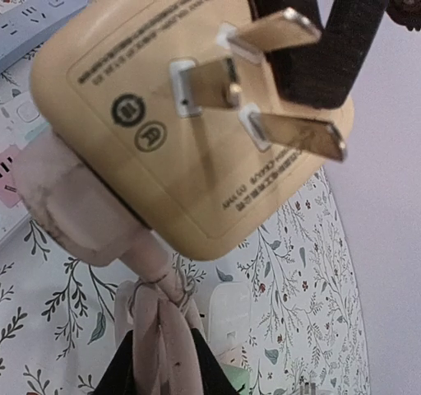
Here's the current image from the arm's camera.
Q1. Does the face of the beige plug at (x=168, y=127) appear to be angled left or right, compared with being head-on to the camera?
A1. right

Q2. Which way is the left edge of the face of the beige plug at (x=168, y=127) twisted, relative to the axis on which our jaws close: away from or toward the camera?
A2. toward

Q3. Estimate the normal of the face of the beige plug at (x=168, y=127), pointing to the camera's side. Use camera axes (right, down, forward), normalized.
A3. x=0.36, y=0.36, z=-0.86

